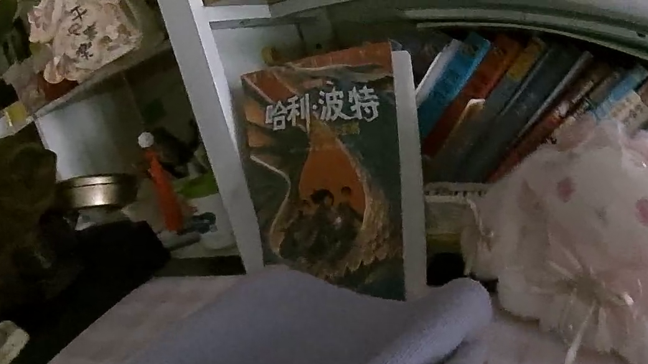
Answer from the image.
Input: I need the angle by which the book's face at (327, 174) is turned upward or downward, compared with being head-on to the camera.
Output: Down by 6 degrees.
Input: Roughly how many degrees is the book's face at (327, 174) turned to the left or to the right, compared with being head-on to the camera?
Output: Left by 37 degrees.
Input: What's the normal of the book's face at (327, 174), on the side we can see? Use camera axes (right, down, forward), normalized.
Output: (-0.61, 0.10, -0.79)
